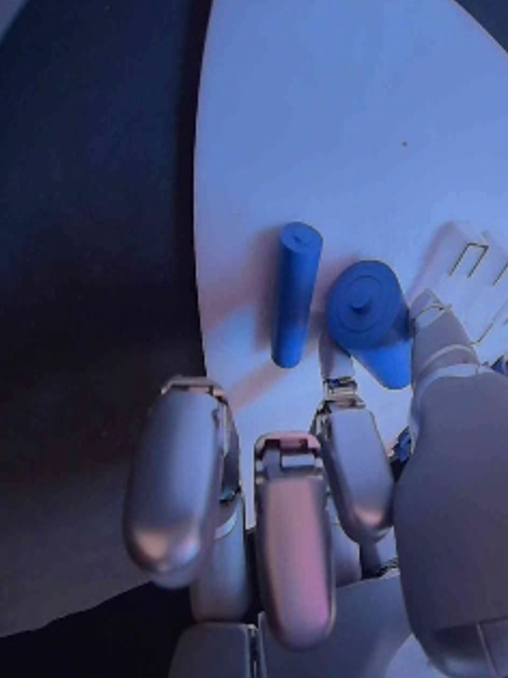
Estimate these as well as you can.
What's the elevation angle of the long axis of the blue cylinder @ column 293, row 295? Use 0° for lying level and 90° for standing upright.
0 deg
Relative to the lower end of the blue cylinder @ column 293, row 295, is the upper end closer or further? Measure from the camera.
closer
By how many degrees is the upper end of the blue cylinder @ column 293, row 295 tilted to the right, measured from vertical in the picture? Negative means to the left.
8
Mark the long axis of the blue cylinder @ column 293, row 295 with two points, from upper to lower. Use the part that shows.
column 304, row 223 and column 284, row 367
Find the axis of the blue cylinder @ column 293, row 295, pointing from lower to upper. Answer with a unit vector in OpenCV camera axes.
[0.00, -0.66, -0.75]
